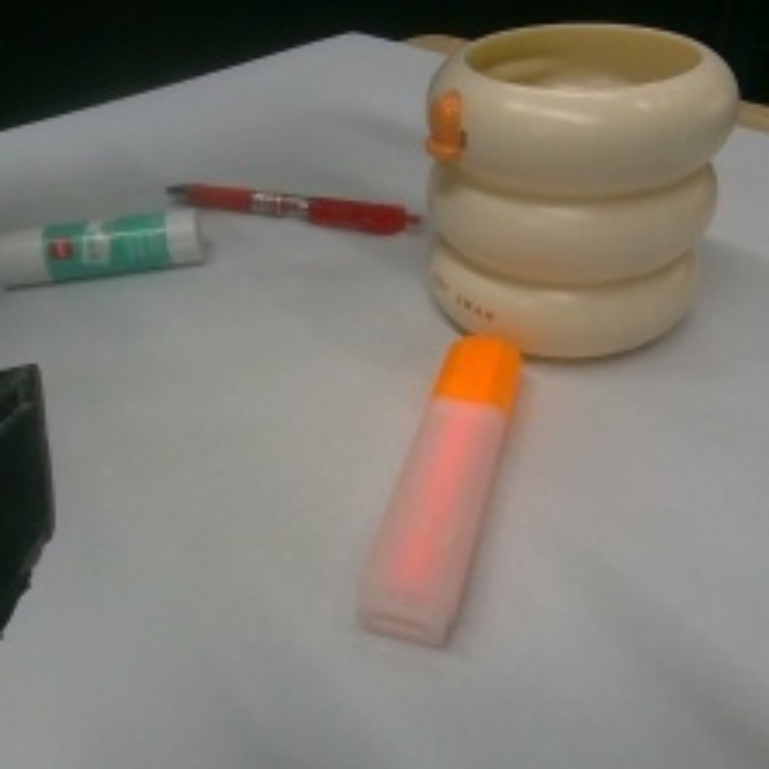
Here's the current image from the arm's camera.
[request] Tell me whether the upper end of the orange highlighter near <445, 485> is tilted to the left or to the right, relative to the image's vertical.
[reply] to the right
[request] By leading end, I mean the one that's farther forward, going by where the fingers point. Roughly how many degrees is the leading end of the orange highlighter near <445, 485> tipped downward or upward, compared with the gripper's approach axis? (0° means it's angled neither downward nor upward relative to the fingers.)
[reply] upward by 23 degrees
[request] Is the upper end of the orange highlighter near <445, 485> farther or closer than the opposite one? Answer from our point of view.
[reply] farther
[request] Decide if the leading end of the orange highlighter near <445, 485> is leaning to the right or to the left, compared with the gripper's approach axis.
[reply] to the right
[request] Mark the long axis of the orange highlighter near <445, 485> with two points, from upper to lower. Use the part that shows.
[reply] <489, 336> and <398, 641>
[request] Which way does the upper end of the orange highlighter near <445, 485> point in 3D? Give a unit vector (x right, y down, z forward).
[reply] (0.28, -0.65, 0.71)
